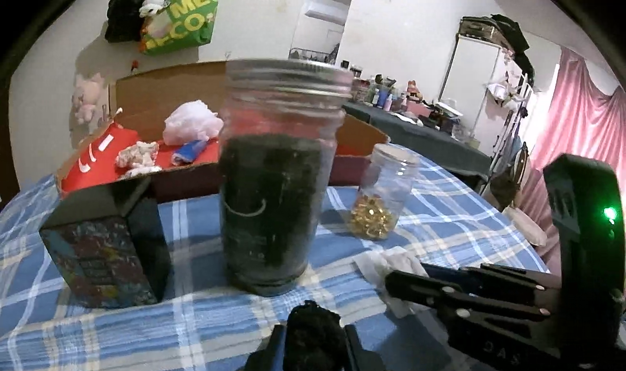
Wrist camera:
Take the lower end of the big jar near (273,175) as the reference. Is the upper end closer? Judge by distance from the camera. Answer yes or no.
Yes
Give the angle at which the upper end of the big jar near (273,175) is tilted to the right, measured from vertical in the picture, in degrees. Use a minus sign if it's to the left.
7
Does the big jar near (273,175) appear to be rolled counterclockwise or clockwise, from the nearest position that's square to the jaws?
Clockwise
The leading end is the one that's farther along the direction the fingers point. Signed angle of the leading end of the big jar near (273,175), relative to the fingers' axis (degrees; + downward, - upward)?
60
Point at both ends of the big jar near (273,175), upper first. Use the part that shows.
(292,57) and (263,296)
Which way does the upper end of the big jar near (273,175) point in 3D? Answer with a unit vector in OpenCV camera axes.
x=0.19, y=-0.89, z=-0.42
